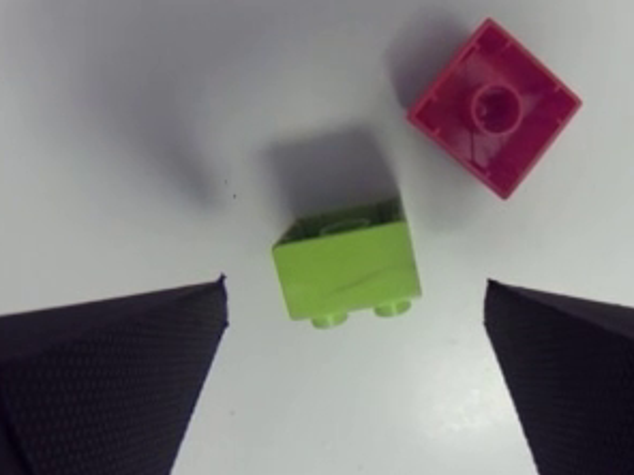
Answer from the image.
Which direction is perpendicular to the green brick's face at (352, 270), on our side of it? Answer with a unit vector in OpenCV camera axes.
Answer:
(-0.12, 0.27, -0.96)
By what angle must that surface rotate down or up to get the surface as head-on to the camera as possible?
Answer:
Turn it up by 19 deg.
